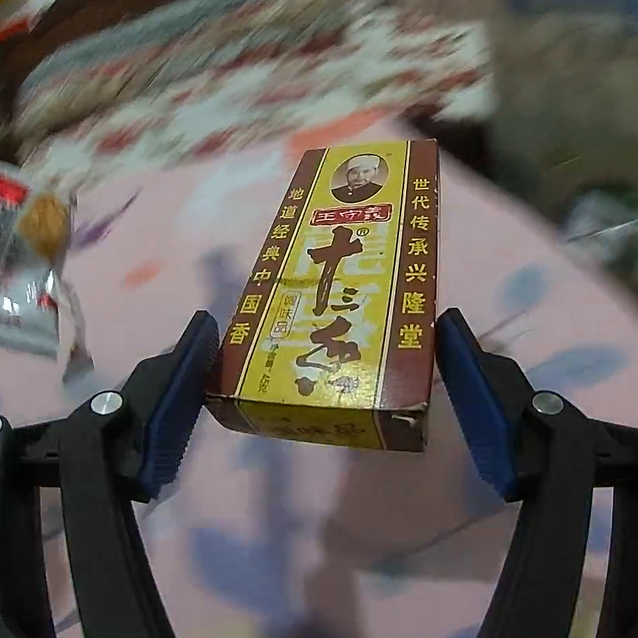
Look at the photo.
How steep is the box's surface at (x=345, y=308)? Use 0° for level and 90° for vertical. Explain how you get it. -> Normal (right, down, forward): [-0.19, -0.61, -0.77]
Up: [-0.17, -0.70, -0.69]
Result: 7°
